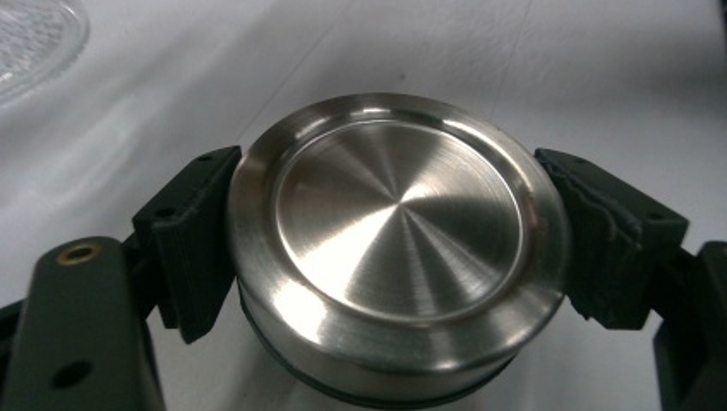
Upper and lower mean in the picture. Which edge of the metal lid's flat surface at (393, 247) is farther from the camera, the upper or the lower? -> upper
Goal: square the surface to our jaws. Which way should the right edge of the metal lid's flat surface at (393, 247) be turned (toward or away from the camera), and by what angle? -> turn it 3 degrees toward the camera
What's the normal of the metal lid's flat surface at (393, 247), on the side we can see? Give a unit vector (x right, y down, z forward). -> (0.06, -0.57, -0.82)
